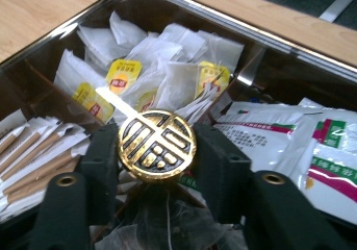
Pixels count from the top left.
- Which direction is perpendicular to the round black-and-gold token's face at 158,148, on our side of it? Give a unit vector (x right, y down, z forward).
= x=0.06, y=-0.51, z=-0.86
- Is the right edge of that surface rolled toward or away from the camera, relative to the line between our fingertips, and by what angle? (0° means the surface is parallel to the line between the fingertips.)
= toward the camera by 6°
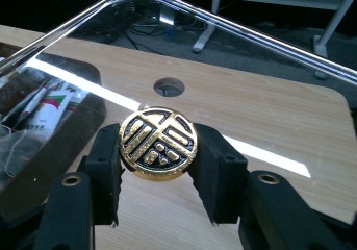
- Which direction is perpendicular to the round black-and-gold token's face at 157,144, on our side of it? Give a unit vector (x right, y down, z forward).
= x=0.07, y=-0.41, z=-0.91
